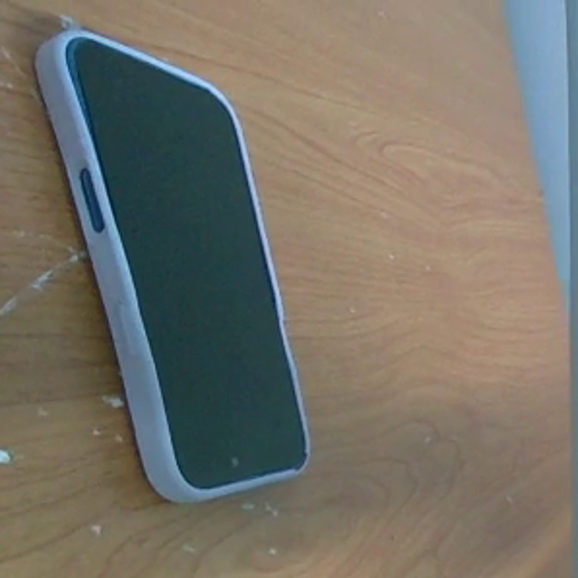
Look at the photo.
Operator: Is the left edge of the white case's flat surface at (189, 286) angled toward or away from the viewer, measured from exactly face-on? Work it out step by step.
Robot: Normal (right, down, forward): (0.79, -0.24, -0.56)
Result: Toward
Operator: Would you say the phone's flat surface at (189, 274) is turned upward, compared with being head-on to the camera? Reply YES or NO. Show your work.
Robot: Normal (right, down, forward): (0.79, -0.24, -0.56)
Result: YES
